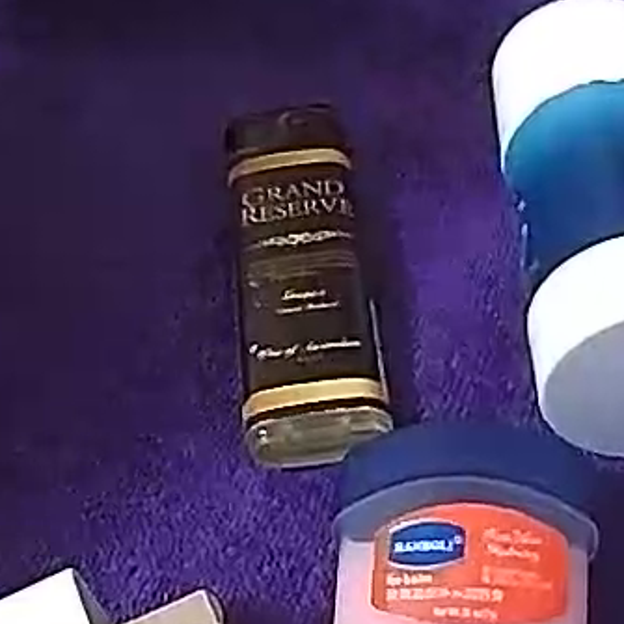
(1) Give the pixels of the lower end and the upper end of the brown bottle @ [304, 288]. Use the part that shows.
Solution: [320, 469] and [288, 108]
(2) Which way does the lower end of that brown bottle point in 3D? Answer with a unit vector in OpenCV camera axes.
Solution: [0.07, 0.74, -0.67]
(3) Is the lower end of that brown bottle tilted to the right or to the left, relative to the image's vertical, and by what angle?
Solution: Right by 5°.
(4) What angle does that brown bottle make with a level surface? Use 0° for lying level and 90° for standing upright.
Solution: 0°.
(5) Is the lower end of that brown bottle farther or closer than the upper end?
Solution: Closer.
